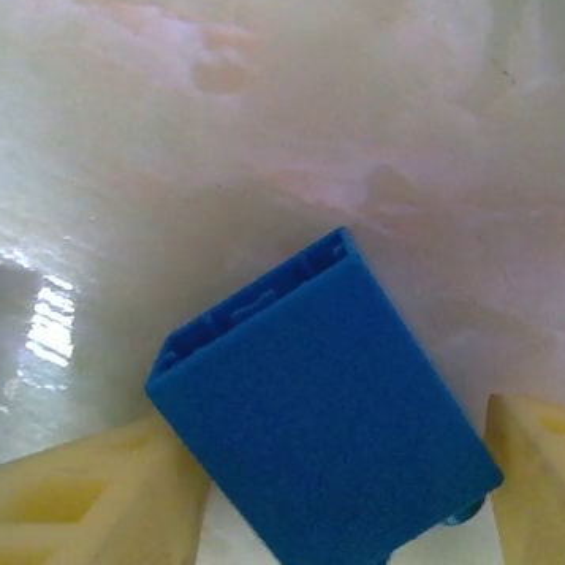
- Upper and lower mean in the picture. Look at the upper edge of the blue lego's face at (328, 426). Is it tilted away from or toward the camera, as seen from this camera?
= Toward the camera.
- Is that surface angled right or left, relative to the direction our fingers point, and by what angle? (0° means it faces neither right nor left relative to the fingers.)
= Right by 6 degrees.
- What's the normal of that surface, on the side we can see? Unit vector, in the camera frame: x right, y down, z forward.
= [0.01, 0.32, -0.95]
